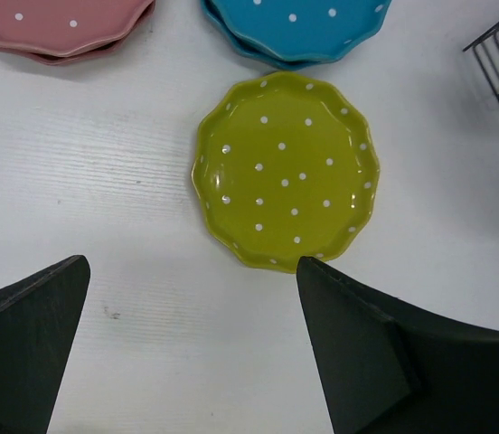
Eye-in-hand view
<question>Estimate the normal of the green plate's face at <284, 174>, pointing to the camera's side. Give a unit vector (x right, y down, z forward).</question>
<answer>(0.29, 0.02, -0.96)</answer>
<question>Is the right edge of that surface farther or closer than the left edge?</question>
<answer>farther</answer>
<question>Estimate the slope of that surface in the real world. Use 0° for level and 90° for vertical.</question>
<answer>1 deg</answer>
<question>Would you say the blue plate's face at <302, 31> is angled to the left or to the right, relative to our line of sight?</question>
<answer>to the right</answer>
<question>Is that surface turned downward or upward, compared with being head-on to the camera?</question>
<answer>upward</answer>
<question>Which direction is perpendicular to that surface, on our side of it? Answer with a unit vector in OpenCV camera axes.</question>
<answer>(0.27, -0.11, -0.96)</answer>
